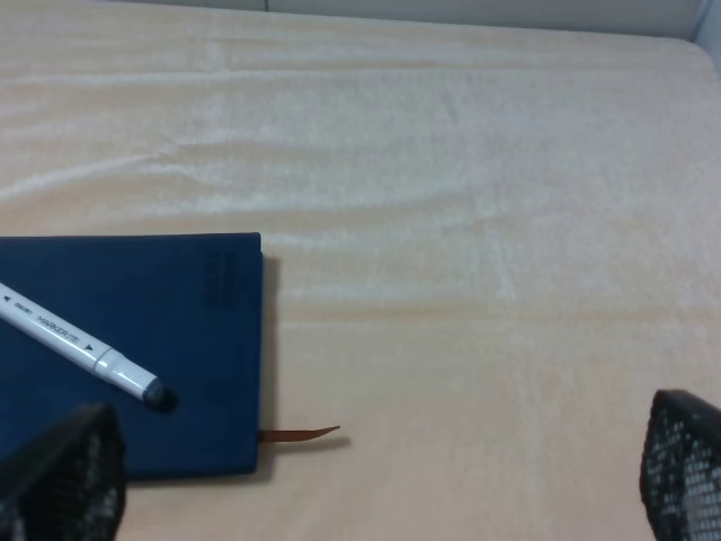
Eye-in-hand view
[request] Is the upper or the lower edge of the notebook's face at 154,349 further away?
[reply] upper
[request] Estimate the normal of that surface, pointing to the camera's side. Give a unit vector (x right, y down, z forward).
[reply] [0.06, -0.60, -0.80]
